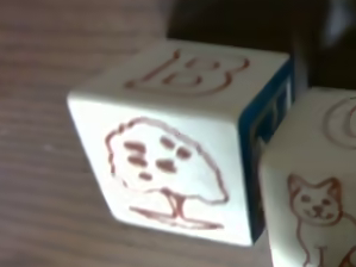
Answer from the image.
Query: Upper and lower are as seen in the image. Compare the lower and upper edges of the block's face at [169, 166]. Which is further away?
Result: the lower edge
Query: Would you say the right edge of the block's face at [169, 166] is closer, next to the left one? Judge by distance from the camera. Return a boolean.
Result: true
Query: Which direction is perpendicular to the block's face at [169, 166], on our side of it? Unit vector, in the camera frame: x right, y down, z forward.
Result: (-0.49, 0.49, -0.72)
